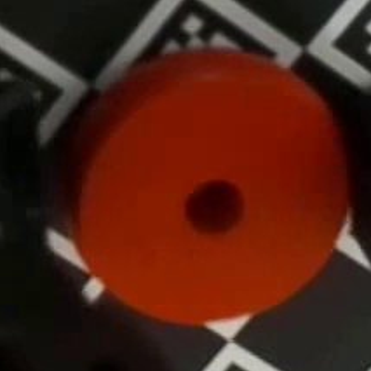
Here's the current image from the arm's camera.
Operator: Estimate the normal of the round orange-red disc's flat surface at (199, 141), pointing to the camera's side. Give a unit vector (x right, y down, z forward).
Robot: (0.21, 0.44, -0.87)
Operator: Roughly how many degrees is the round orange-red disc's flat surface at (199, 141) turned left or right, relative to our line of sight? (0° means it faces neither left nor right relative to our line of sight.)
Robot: Right by 14°
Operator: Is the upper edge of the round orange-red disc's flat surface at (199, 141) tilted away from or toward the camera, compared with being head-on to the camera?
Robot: Toward
